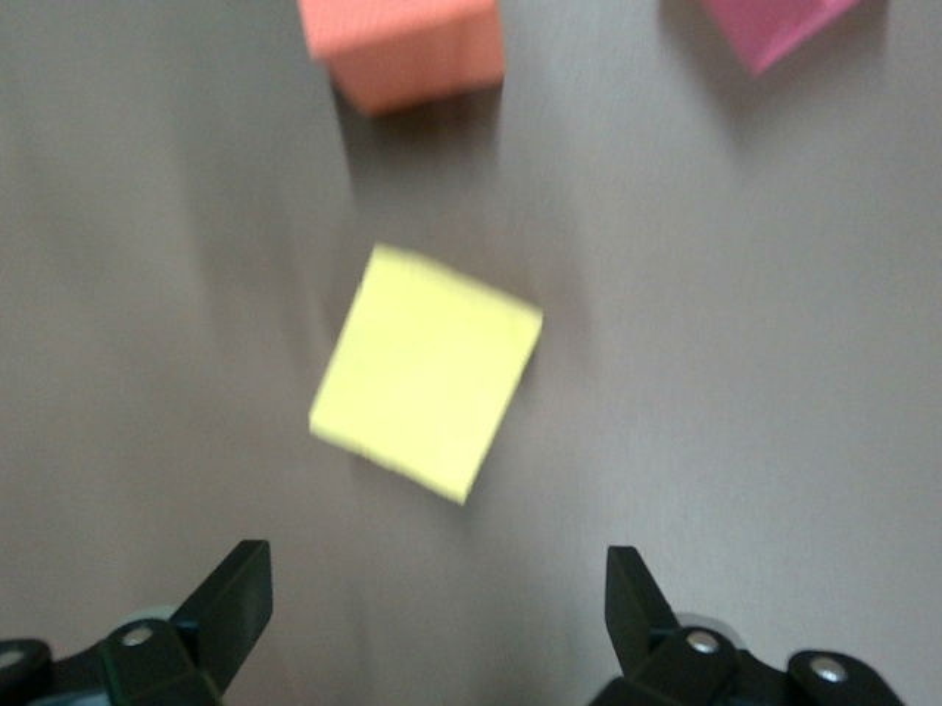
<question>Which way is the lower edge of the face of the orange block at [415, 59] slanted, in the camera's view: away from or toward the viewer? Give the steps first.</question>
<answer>Normal (right, down, forward): [0.21, 0.97, 0.09]
Result: Away</answer>
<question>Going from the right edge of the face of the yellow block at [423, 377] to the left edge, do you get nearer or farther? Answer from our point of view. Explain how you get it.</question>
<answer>Normal (right, down, forward): [-0.11, 0.13, -0.99]
Result: Farther</answer>
